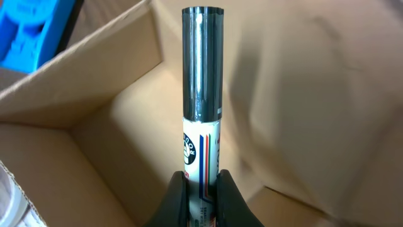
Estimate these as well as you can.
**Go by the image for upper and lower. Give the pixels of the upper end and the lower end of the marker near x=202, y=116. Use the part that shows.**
x=204, y=7 and x=201, y=226

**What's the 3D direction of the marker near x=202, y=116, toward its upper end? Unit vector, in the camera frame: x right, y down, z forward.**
[0.01, -0.98, -0.20]

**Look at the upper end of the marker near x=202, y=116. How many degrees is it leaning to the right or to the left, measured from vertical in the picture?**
1° to the right

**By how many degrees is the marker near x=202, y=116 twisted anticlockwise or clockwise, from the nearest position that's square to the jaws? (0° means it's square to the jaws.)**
0°

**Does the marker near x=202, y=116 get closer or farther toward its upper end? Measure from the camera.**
Closer

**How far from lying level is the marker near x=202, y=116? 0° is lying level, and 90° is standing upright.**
20°

